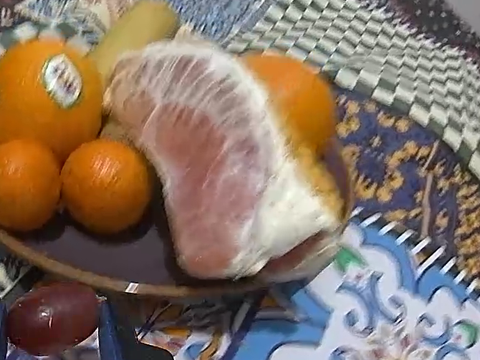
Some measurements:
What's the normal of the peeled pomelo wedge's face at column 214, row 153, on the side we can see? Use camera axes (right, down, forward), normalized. (-0.43, -0.38, -0.82)
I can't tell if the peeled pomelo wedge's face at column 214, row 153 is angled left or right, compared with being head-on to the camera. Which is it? left
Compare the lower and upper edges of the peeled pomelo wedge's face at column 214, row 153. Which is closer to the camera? lower
